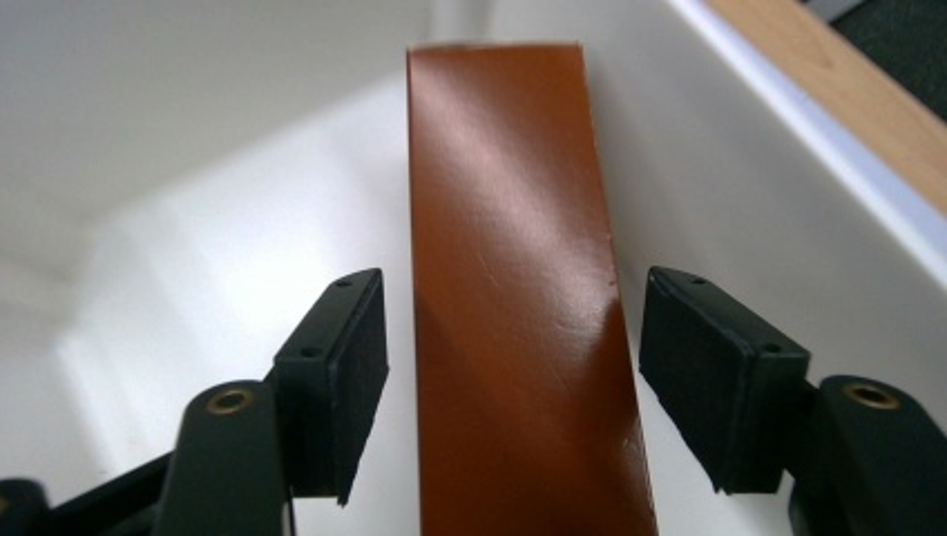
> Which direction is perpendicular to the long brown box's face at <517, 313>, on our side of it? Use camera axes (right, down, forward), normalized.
(0.03, -0.27, -0.96)
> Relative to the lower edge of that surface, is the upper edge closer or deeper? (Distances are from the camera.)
Deeper.
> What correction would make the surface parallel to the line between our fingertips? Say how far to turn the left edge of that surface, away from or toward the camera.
Turn it away from the camera by 1 degree.
